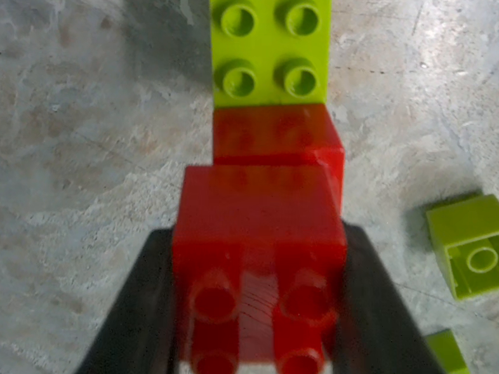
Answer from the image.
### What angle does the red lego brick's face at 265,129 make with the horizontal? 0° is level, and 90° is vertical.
89°

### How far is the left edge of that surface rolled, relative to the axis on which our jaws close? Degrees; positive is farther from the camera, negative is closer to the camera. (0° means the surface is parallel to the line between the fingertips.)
0

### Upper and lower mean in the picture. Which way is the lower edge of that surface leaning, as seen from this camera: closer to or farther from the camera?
closer

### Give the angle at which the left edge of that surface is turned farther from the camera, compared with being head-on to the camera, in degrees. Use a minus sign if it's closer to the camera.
-1

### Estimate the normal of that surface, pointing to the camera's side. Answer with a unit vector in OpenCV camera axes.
(-0.01, -0.74, -0.68)

